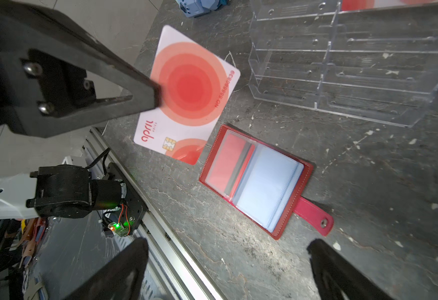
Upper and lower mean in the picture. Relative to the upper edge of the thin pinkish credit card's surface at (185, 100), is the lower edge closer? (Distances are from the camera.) no
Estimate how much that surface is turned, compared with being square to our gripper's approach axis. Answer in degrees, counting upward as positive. -7
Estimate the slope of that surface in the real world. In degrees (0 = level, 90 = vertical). 54°
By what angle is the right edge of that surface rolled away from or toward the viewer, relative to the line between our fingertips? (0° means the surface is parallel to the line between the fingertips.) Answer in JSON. {"direction": "away", "degrees": 1}
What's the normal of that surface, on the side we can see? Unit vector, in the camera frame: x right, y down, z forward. x=-0.03, y=0.55, z=-0.83
